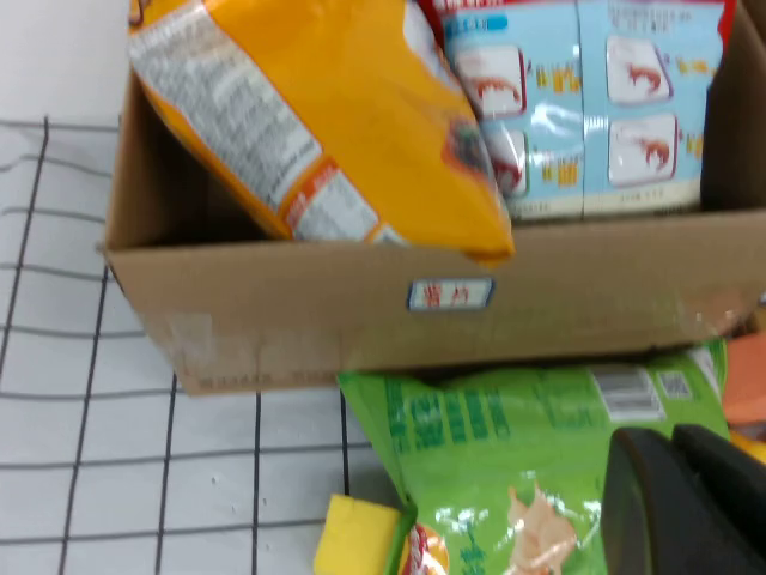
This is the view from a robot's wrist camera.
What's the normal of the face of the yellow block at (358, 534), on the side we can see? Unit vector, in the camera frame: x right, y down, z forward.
(-0.09, -0.51, -0.85)

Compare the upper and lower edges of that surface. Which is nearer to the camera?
the lower edge

